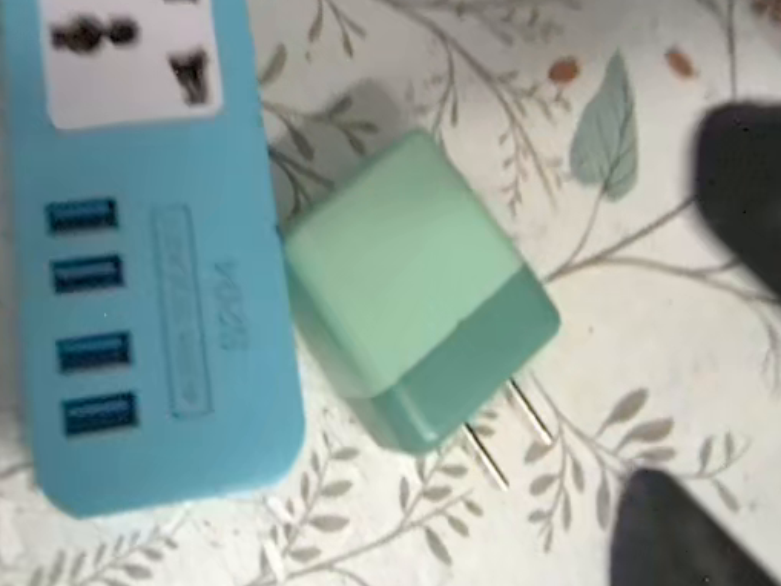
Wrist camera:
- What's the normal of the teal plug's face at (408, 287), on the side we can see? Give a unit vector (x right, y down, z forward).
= x=0.34, y=-0.09, z=-0.94
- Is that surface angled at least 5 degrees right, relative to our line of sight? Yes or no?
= yes
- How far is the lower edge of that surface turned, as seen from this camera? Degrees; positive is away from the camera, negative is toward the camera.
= -6
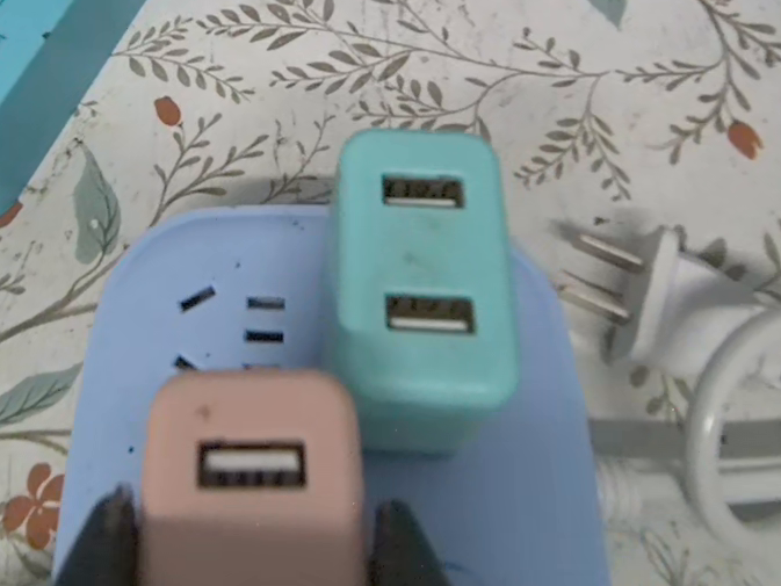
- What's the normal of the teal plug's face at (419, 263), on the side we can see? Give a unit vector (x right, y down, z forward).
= x=0.07, y=-0.31, z=-0.95
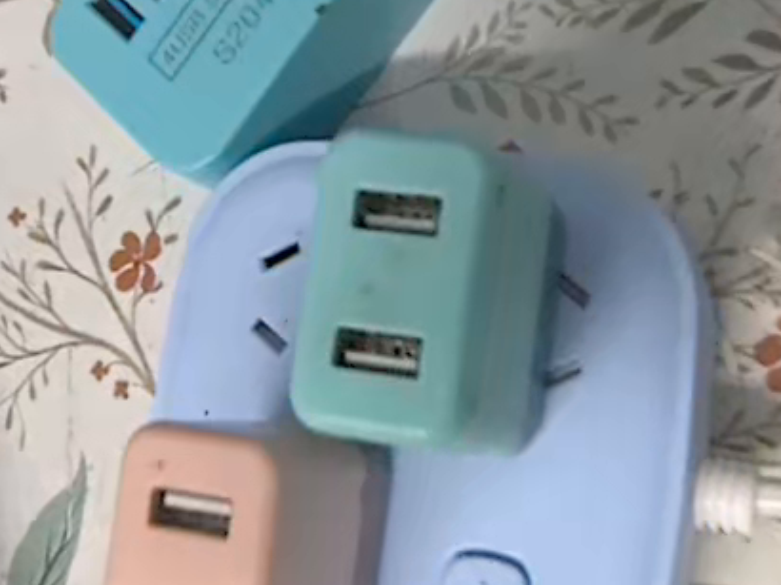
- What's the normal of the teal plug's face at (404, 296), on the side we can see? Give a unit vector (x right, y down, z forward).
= x=-0.31, y=-0.11, z=-0.94
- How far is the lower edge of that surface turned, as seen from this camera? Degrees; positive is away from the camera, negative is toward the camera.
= -6
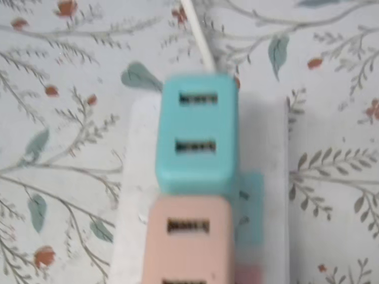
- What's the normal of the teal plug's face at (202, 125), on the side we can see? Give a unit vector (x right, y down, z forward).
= x=-0.13, y=-0.64, z=-0.75
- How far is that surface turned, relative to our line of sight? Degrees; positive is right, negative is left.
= -8
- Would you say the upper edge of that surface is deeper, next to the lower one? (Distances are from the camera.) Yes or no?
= yes
